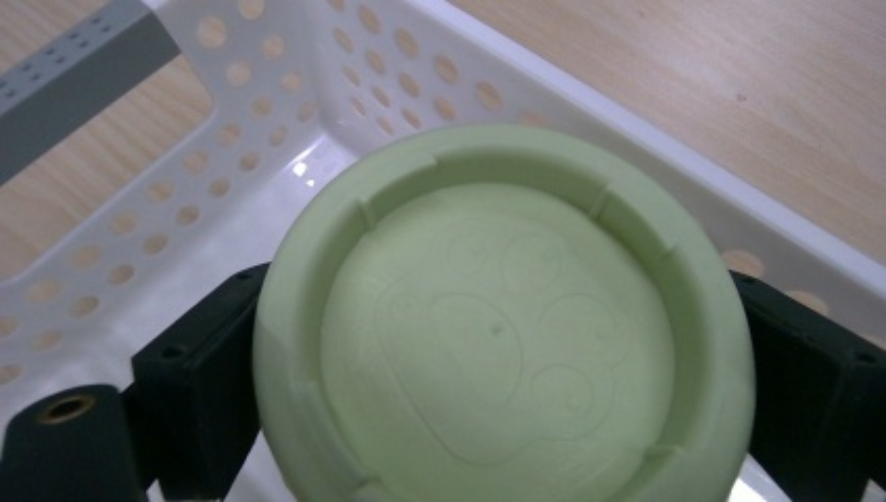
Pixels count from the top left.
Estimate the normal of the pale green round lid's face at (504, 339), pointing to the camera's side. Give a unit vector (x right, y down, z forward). [0.01, -0.40, -0.92]
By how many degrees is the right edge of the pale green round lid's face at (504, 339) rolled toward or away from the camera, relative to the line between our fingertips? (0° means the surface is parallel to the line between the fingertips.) 0°
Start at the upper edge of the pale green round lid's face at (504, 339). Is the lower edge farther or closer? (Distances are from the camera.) closer
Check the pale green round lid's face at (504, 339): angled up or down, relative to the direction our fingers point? up
